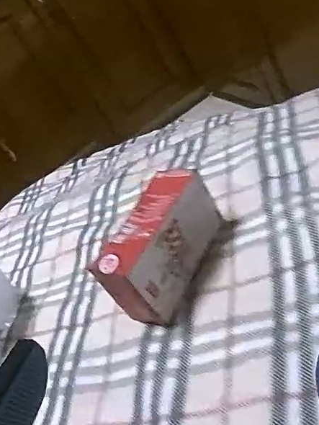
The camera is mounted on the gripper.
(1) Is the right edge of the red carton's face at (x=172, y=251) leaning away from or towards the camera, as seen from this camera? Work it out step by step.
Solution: Normal (right, down, forward): (0.73, 0.00, -0.68)
Result: Away.
